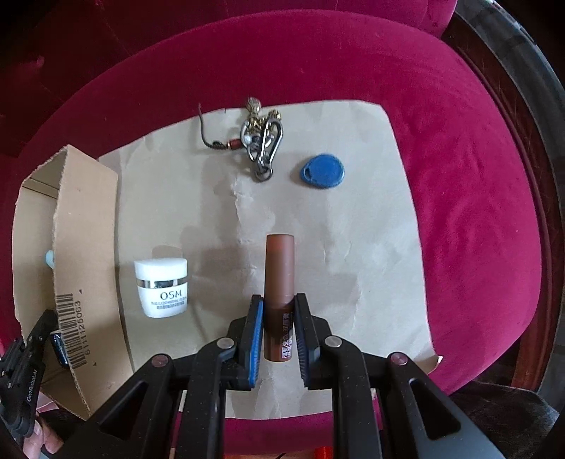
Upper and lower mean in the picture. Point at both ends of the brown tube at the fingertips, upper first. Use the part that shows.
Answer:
x=279, y=234 and x=279, y=362
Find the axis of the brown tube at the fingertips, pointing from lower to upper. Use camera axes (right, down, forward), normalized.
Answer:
[0.01, -0.99, 0.16]
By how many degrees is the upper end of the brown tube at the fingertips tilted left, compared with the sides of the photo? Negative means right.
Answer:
0
